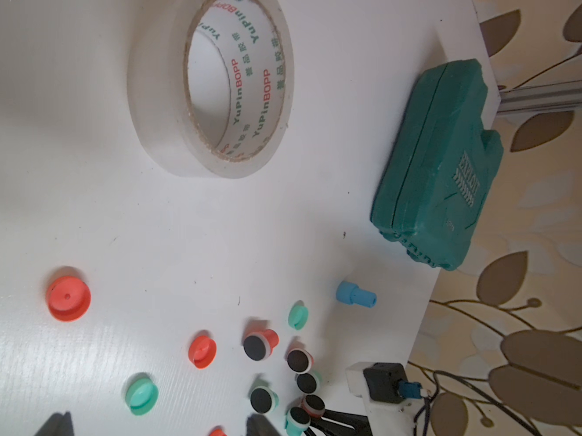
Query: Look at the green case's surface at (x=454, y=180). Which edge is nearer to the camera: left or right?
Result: the left edge
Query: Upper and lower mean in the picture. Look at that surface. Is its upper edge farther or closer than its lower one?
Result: closer
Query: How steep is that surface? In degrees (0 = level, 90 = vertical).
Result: 0 deg
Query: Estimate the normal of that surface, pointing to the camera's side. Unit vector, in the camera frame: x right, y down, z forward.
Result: x=0.82, y=0.14, z=-0.56
